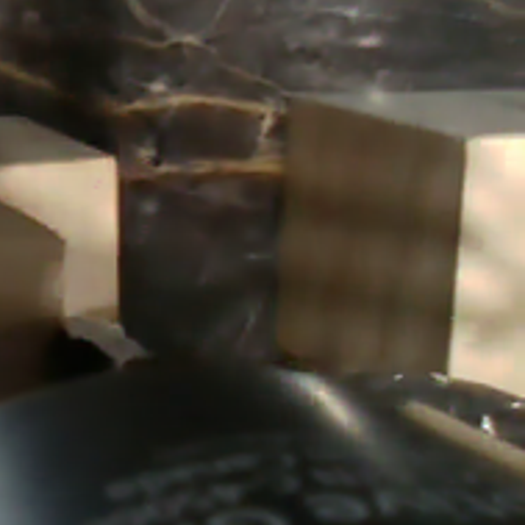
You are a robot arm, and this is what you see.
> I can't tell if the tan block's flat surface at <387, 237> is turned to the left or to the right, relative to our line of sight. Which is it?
Left
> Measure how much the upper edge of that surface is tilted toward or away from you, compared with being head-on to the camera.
Toward by 6°
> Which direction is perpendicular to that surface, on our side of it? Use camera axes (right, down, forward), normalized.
(-0.86, 0.06, -0.51)
